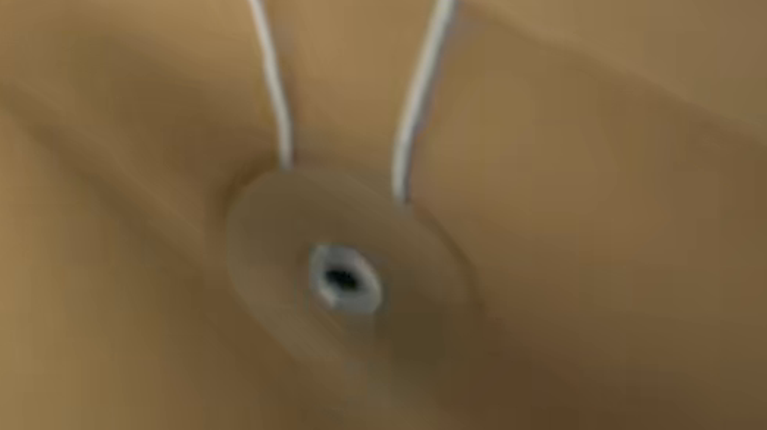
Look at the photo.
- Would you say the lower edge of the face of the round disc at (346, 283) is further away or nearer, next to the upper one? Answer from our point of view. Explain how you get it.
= Normal (right, down, forward): (-0.06, 0.54, -0.84)
Result: Further away
